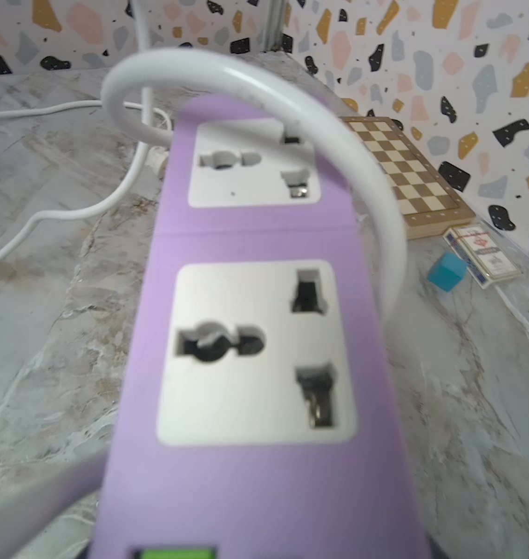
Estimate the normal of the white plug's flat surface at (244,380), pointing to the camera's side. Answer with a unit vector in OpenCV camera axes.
x=-0.04, y=-0.50, z=-0.86
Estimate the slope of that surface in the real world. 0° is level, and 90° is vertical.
14°
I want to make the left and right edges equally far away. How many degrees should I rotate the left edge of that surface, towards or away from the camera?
Turn it 6° towards the camera
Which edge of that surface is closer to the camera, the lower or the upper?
Lower
